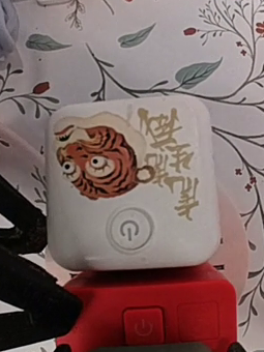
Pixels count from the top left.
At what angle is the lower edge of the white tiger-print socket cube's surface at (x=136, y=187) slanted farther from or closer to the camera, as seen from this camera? closer by 6°
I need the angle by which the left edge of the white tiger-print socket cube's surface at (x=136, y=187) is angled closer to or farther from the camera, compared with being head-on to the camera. farther by 5°
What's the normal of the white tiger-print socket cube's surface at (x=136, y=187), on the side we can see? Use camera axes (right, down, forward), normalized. x=-0.09, y=-0.14, z=-0.99
